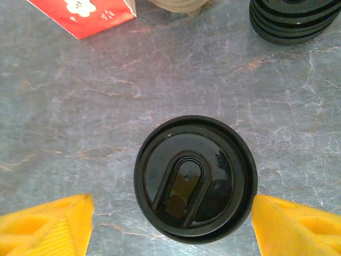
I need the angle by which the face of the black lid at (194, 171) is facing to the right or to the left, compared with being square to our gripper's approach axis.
left by 21 deg
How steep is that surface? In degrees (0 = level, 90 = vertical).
0 deg
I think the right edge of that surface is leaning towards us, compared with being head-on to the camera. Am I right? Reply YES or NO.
YES
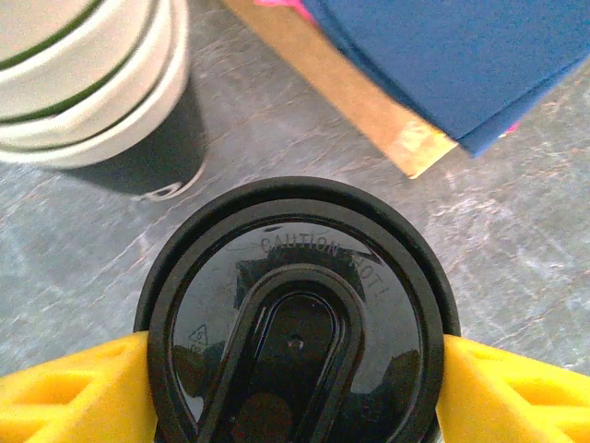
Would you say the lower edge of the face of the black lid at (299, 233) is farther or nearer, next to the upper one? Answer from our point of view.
nearer
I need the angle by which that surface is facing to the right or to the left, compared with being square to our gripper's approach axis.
0 deg
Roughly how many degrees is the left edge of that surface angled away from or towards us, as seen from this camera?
0 deg
